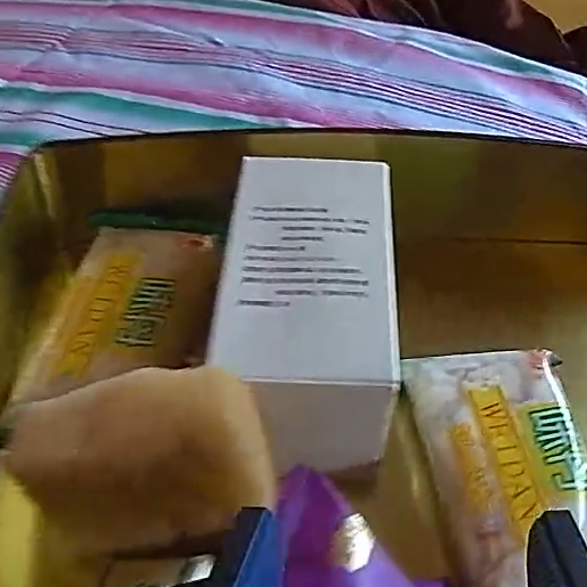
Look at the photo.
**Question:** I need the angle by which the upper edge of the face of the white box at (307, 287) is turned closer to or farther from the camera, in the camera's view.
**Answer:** farther by 44°

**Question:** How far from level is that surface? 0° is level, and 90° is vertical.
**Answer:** 1°

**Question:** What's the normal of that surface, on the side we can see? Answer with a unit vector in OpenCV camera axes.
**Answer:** [0.00, -0.69, -0.72]

